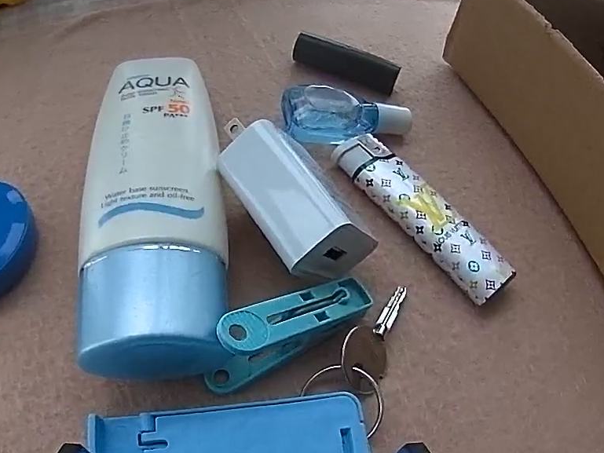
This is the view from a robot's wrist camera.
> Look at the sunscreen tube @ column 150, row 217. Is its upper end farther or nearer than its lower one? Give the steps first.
Ends: upper column 164, row 57; lower column 144, row 379
Axis, lower to upper (right, down, forward): (-0.13, -0.78, 0.61)
Result: Farther
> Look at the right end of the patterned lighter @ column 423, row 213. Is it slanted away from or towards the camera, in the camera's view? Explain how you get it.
Ends: right column 498, row 292; left column 343, row 139
Axis, left to right (right, down, forward): (0.63, 0.67, -0.39)
Result: Towards the camera
